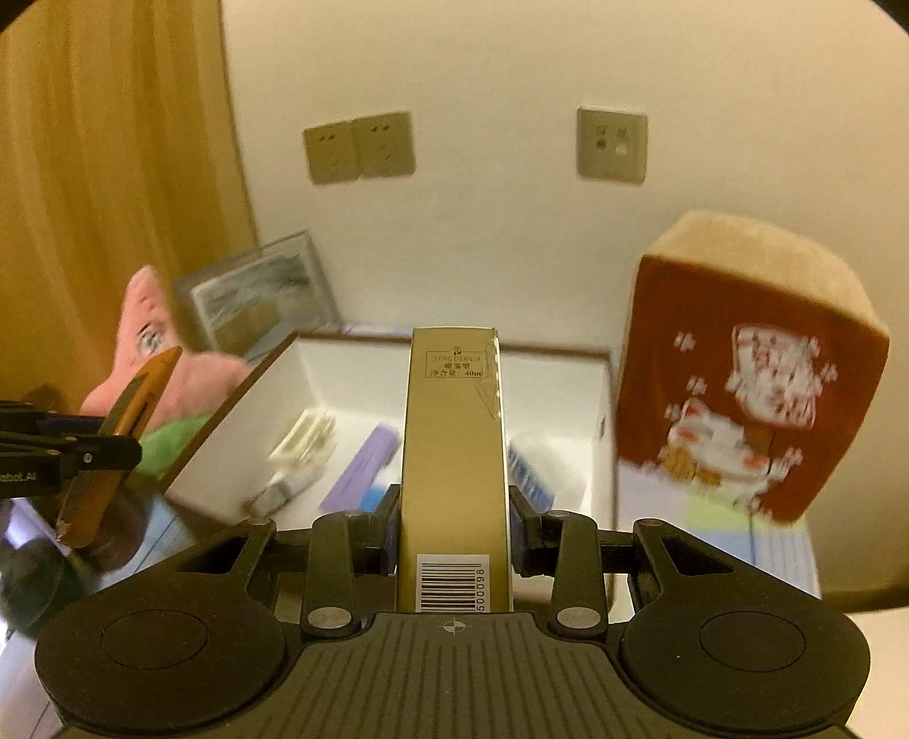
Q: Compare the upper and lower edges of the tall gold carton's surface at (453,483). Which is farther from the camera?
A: Upper
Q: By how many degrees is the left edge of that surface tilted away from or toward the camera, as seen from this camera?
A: Away by 1 degree
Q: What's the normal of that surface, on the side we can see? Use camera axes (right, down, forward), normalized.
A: (-0.02, -0.58, -0.81)
